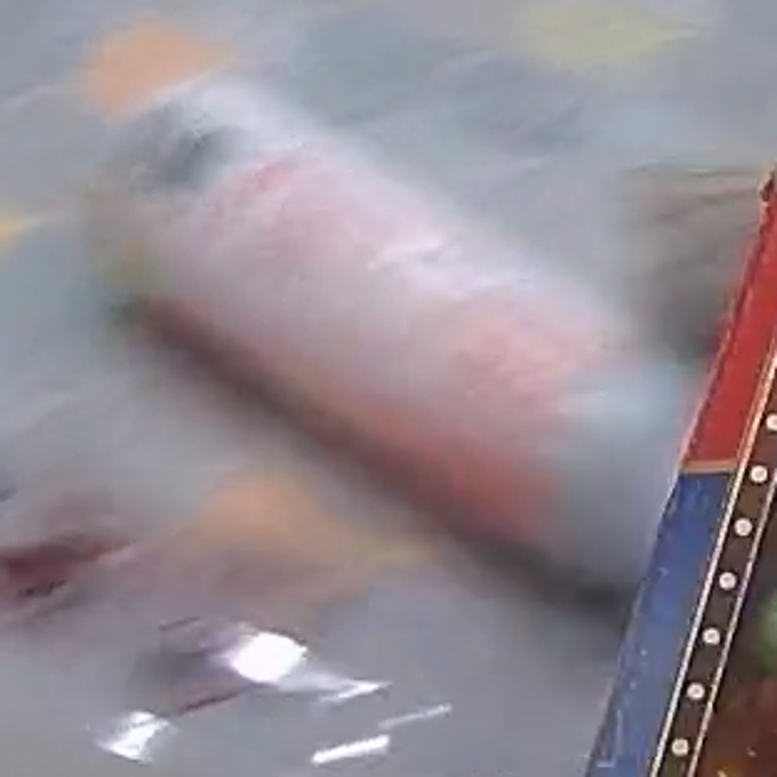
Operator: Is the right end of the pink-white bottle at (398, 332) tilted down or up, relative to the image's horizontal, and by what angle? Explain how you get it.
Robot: Ends: right (675, 522); left (126, 139)
Result: Down by 35°
